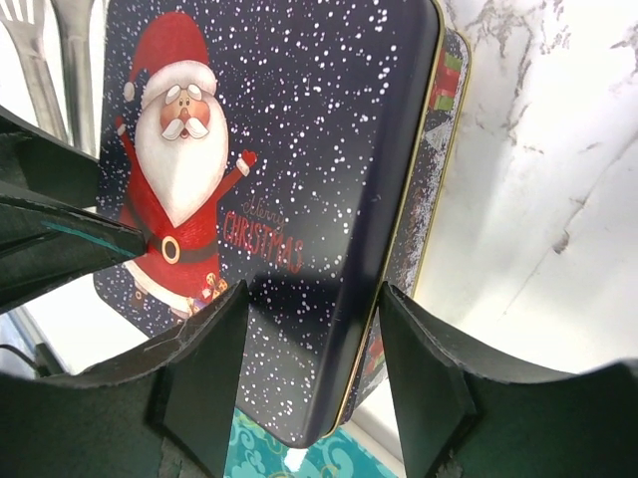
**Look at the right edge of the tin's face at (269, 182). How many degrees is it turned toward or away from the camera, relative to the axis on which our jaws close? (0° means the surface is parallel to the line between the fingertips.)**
34 degrees toward the camera.

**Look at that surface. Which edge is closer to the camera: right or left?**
The right edge.

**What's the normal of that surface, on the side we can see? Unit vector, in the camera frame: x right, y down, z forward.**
x=-0.56, y=0.11, z=-0.82

